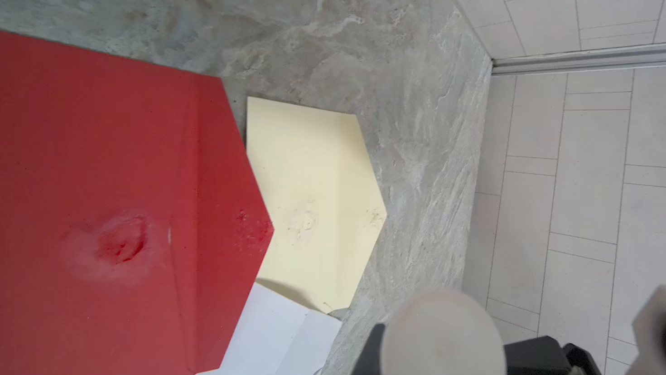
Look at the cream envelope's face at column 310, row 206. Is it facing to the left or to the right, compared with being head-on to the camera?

to the right

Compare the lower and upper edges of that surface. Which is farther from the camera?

the lower edge

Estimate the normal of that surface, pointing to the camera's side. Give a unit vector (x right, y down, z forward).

(0.67, 0.13, -0.73)

